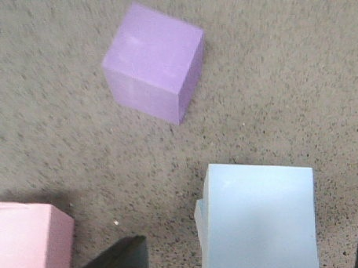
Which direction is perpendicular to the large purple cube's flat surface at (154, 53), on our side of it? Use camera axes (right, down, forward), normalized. x=0.00, y=-0.37, z=-0.93
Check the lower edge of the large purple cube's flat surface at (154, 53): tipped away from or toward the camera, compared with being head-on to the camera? toward
